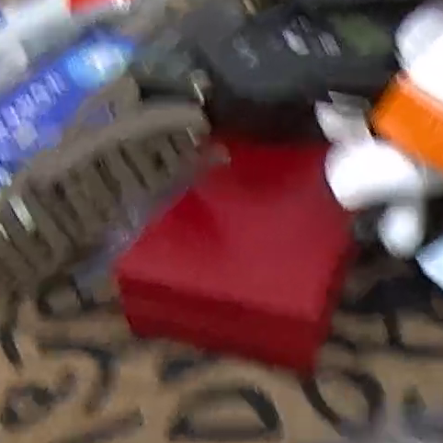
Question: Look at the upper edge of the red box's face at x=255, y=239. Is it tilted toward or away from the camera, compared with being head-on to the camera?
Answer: away

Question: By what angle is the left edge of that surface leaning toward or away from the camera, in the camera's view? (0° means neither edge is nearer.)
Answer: away by 2 degrees

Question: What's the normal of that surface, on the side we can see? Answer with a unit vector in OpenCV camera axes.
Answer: x=-0.06, y=-0.72, z=-0.69

